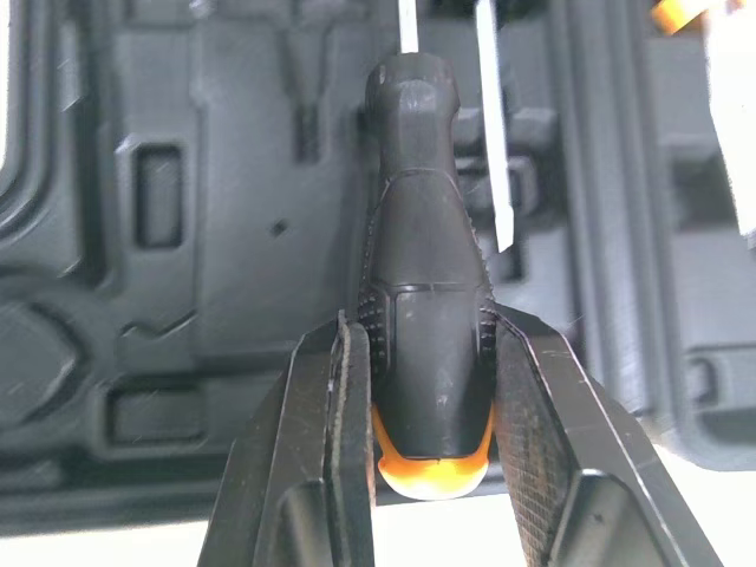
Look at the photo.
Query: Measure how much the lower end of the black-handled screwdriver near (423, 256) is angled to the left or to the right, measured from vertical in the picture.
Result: Right by 4°.
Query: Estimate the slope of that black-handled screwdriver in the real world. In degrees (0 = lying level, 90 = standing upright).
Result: 7°.
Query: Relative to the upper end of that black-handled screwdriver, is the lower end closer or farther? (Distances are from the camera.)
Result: Closer.
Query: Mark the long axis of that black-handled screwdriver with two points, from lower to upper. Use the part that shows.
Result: (440, 498) and (403, 0)
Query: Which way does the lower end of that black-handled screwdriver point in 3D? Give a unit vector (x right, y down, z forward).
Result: (0.04, 0.96, -0.28)
